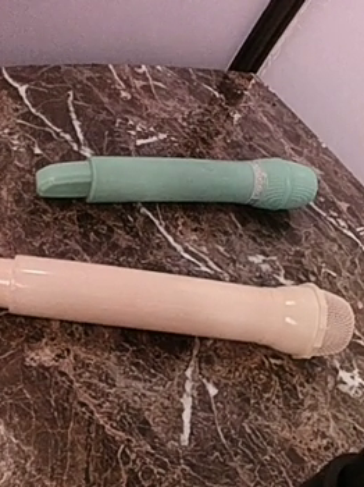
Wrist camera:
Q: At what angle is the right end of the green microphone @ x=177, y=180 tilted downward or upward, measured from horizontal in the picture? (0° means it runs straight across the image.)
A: 3° downward
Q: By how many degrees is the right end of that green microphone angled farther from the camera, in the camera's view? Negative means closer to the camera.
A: 27
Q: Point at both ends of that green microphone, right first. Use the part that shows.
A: x=317, y=190 and x=36, y=178
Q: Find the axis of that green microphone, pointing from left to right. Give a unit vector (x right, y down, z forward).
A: (0.91, -0.01, 0.42)
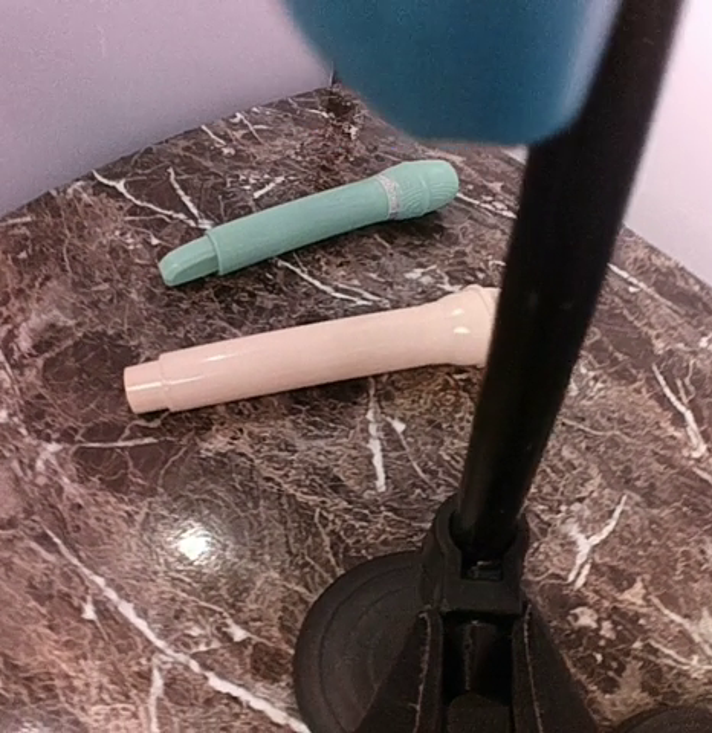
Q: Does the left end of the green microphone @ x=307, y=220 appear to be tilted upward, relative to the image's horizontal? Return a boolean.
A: false
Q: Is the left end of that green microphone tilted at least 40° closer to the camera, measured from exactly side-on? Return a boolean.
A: false
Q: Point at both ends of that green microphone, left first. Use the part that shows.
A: x=161, y=274 and x=457, y=176
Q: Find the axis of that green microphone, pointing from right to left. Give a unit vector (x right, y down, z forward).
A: (-0.85, 0.41, -0.35)
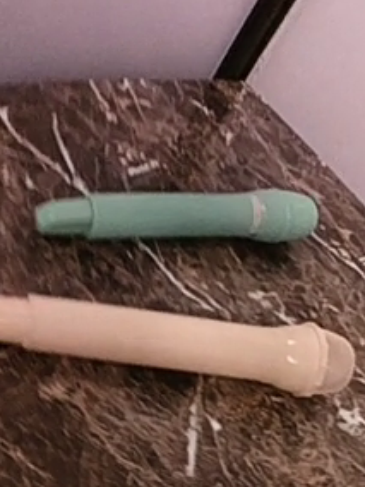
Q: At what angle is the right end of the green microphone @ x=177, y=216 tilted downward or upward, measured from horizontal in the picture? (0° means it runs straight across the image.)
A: 0°
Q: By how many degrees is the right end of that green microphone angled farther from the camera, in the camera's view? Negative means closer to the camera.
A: 30
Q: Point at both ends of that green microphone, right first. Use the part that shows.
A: x=317, y=218 and x=36, y=219
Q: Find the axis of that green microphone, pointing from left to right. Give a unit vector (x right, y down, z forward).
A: (0.88, -0.02, 0.47)
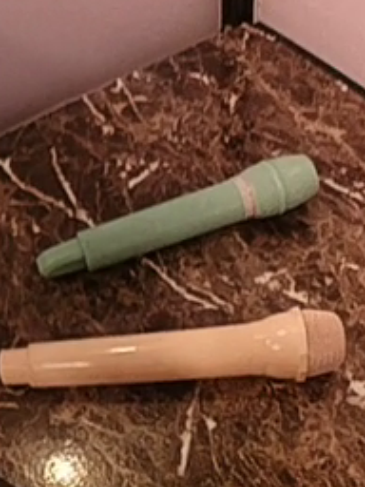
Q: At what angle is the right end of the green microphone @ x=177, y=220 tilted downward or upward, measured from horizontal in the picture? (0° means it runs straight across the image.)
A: 19° upward
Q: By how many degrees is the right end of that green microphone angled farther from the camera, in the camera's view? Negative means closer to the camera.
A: 10
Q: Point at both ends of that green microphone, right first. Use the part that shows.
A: x=316, y=171 and x=38, y=269
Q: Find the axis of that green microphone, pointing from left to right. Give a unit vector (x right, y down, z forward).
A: (0.93, -0.33, 0.17)
